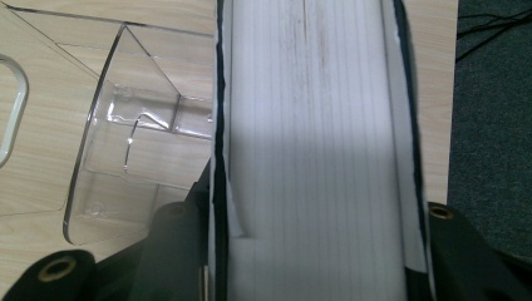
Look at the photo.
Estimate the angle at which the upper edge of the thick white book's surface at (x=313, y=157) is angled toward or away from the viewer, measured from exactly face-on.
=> away from the viewer by 6 deg
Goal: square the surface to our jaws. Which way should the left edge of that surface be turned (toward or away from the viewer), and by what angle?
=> turn it toward the viewer by 3 deg
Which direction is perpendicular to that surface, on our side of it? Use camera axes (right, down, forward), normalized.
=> [-0.05, -0.13, -0.99]
